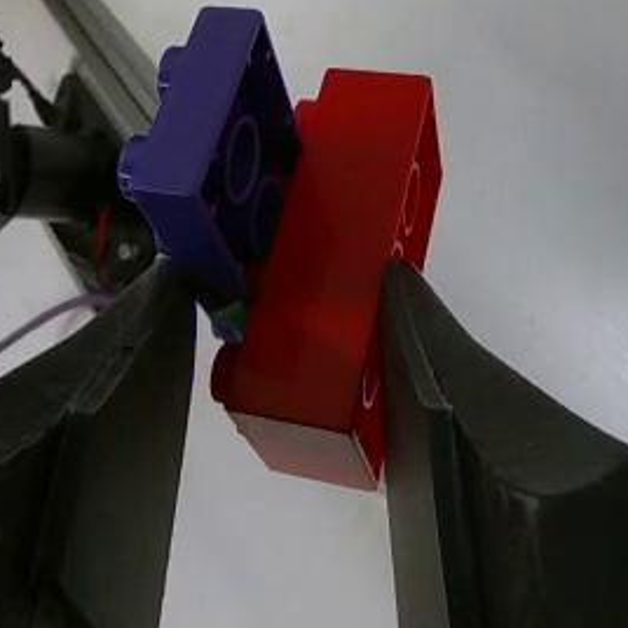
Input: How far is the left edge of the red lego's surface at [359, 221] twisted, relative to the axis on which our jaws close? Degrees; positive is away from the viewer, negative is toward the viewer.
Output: 6
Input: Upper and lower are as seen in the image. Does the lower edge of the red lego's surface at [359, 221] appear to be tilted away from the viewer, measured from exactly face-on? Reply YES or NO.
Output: NO
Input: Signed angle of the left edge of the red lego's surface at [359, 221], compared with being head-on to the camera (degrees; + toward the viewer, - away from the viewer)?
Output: -5
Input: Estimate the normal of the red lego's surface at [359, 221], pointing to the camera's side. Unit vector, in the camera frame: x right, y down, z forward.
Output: (-0.12, -0.40, -0.91)
